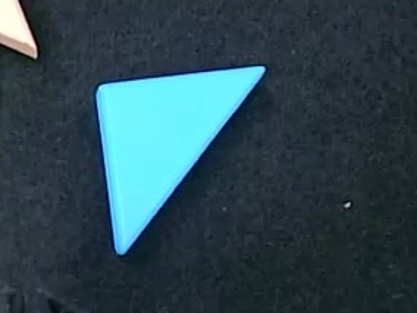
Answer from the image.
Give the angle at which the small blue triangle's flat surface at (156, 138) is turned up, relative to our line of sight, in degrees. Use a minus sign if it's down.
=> 6
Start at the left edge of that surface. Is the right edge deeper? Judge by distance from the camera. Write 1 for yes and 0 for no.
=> 1
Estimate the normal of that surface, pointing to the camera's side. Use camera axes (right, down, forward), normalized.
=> x=0.28, y=-0.08, z=-0.96
